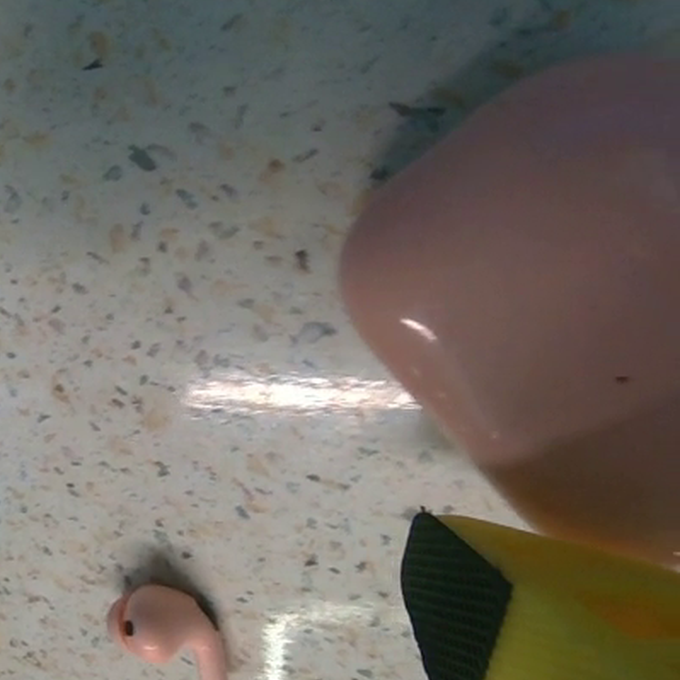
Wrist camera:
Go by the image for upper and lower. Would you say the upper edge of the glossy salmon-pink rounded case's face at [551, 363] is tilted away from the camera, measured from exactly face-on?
No

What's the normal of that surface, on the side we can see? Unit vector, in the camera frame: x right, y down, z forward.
[-0.26, 0.45, -0.85]

